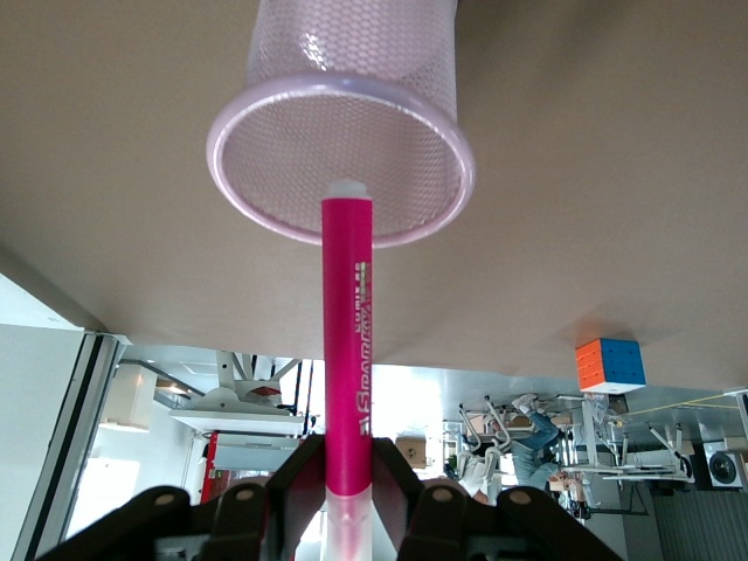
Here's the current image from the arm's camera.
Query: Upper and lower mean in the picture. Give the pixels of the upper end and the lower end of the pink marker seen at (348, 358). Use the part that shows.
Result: (346, 180) and (350, 559)
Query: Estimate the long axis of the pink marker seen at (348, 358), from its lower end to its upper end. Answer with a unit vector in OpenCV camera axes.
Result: x=0.00, y=-1.00, z=-0.10
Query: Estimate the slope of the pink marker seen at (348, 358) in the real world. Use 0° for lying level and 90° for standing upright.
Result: 60 deg.
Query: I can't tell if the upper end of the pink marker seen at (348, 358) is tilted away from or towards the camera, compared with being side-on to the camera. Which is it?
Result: Towards the camera.
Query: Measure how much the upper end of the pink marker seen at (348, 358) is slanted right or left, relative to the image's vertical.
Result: Left by 1 deg.
